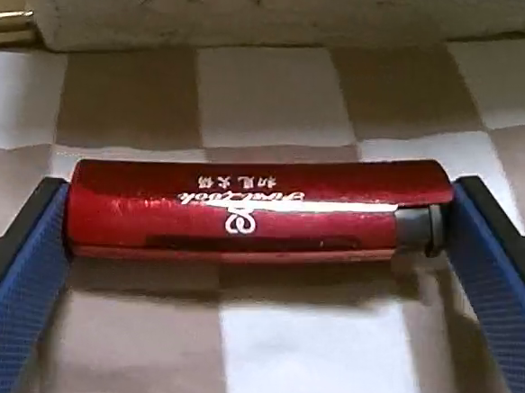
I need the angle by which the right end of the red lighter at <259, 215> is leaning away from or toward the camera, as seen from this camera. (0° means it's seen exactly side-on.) 2° away
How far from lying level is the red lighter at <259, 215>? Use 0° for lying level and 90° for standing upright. 2°
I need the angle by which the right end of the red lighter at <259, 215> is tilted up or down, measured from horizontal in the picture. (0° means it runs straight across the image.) 0°
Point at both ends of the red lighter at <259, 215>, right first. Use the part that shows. <453, 206> and <66, 209>
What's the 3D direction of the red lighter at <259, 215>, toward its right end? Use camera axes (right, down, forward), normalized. (1.00, -0.01, 0.04)
